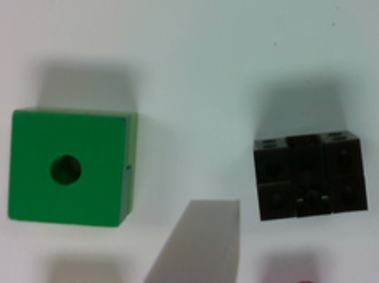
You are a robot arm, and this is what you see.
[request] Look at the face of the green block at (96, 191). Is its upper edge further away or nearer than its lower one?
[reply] Nearer.
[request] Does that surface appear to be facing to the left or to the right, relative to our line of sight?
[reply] To the left.
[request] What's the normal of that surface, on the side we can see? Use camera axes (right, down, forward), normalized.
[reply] [-0.12, 0.15, -0.98]
